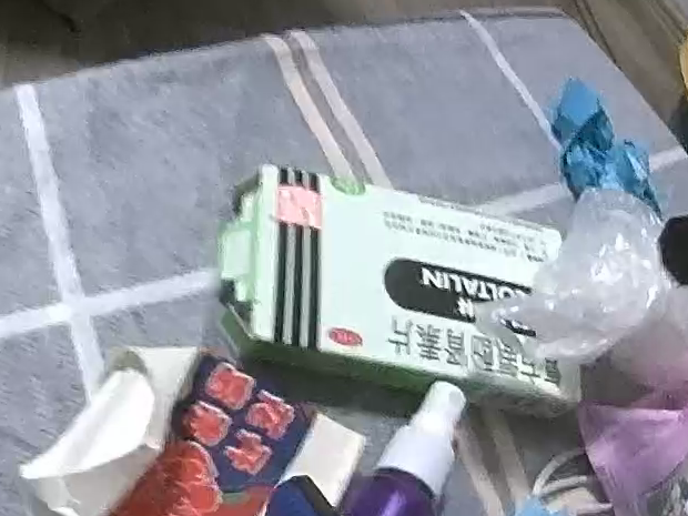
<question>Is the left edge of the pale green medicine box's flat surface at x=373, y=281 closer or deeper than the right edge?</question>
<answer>Closer.</answer>
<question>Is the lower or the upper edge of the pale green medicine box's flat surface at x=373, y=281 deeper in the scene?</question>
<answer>The upper edge.</answer>
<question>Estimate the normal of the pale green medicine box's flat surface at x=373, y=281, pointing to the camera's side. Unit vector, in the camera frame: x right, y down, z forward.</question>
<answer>x=0.32, y=-0.54, z=-0.78</answer>
